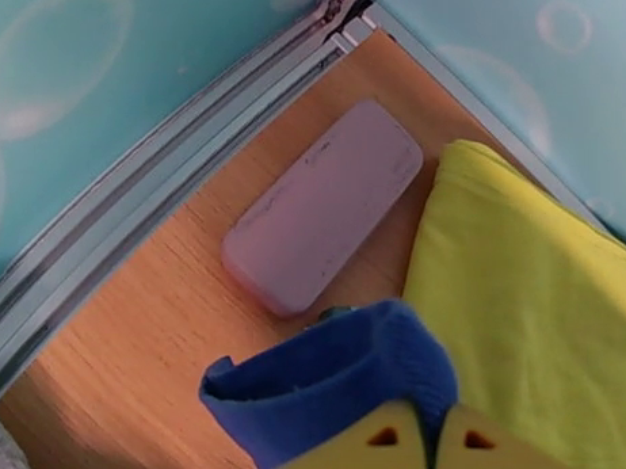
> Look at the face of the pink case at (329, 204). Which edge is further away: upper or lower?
the upper edge
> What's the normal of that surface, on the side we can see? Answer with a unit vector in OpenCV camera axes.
[0.32, -0.26, -0.91]
